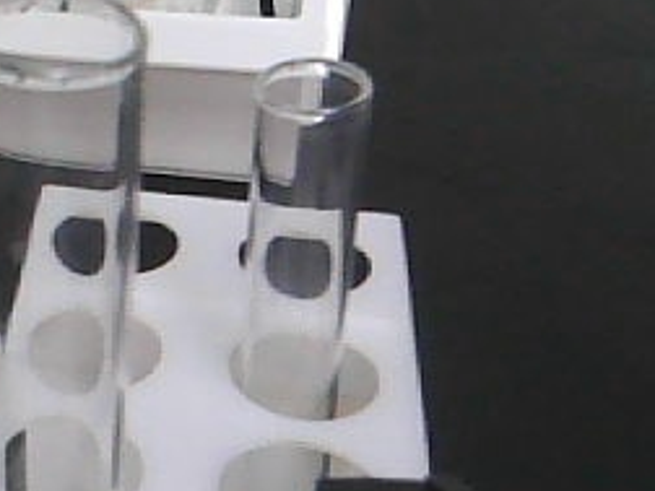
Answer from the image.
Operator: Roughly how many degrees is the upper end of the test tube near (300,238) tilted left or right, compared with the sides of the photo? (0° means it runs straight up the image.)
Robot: right by 2°
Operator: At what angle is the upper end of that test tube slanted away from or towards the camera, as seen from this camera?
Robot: towards by 38°
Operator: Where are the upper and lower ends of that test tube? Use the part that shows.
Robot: (308,60) and (293,417)
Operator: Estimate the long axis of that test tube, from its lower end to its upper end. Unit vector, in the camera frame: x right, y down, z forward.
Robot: (0.05, -0.80, -0.60)
